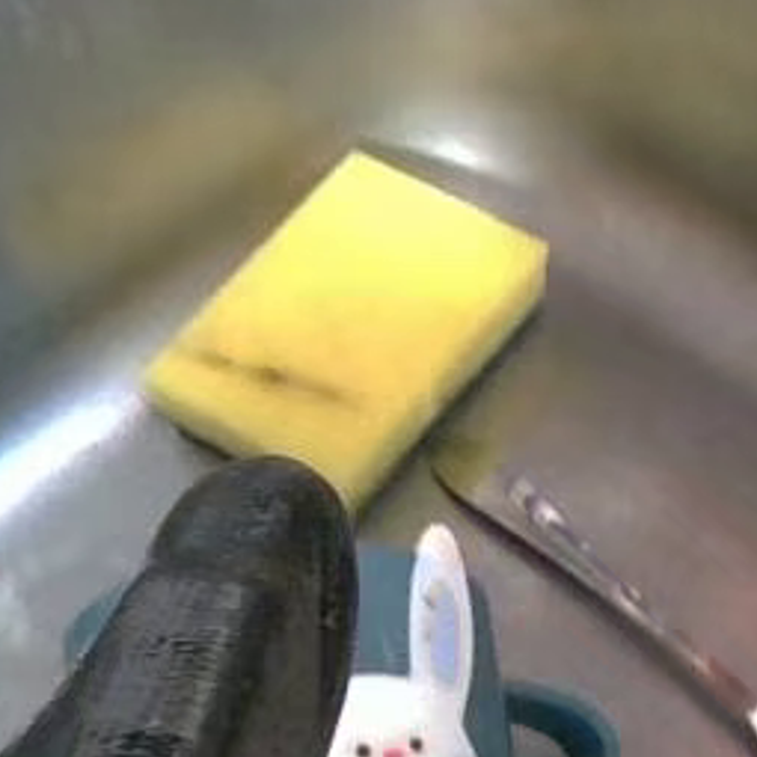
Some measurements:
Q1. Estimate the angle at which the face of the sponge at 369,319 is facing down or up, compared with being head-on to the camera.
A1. up by 32°

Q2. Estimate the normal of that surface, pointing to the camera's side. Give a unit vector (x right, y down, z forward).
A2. x=-0.02, y=-0.49, z=-0.87

